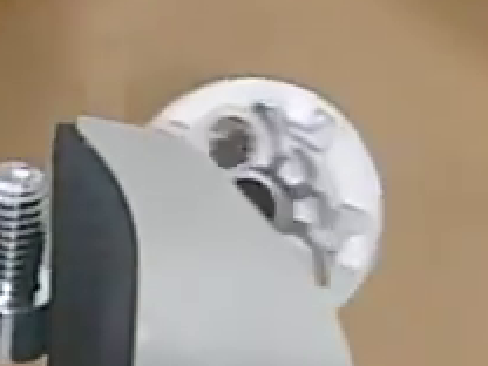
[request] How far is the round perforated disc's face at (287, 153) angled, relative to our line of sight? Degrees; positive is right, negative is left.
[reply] -1
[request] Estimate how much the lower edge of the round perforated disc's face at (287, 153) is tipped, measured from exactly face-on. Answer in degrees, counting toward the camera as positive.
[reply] 7
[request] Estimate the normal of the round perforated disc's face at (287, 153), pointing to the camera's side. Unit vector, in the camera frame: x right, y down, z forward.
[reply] [-0.05, -0.09, -0.99]
